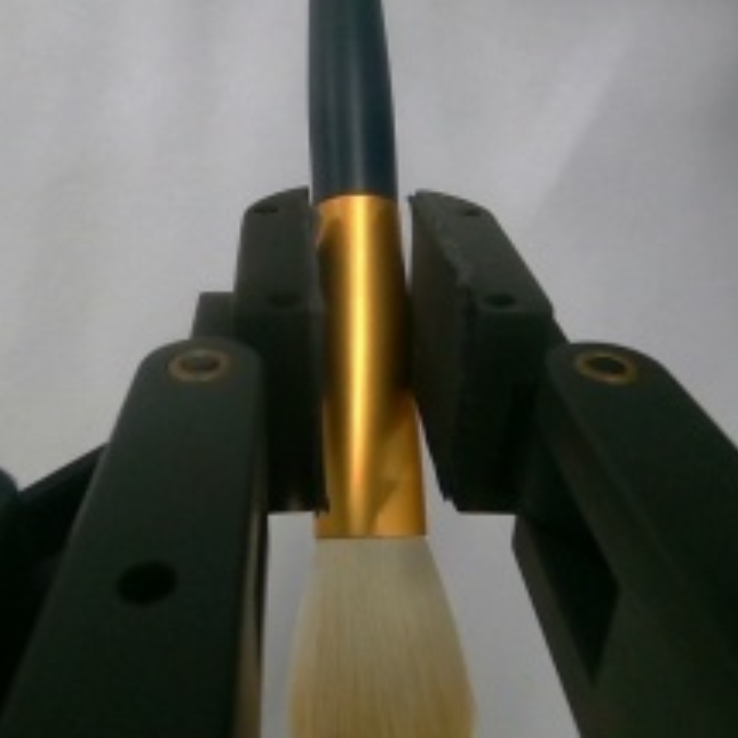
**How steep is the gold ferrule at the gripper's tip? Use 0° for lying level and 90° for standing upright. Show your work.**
Ends: upper (358, 195); lower (378, 535)
Axis, lower to upper (right, down, forward): (-0.06, -0.97, 0.22)
Up: (0.19, -0.14, -0.97)
Result: 6 deg

